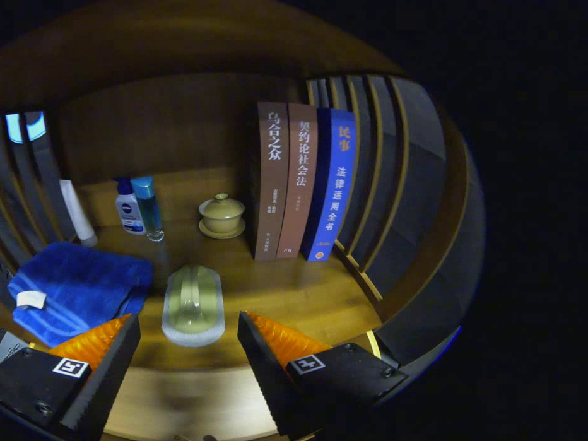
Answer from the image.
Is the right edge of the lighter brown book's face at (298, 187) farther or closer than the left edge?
Farther
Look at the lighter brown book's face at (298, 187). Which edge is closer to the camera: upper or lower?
Upper
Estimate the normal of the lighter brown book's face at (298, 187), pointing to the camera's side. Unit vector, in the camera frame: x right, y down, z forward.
x=0.30, y=0.51, z=-0.80
